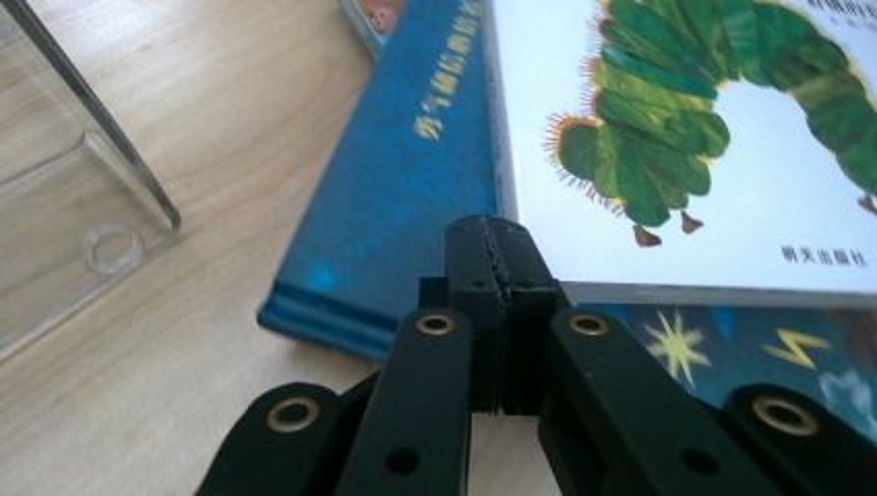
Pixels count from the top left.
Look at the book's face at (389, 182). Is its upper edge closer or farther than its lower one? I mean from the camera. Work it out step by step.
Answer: Normal (right, down, forward): x=0.14, y=-0.41, z=-0.90
Result: farther
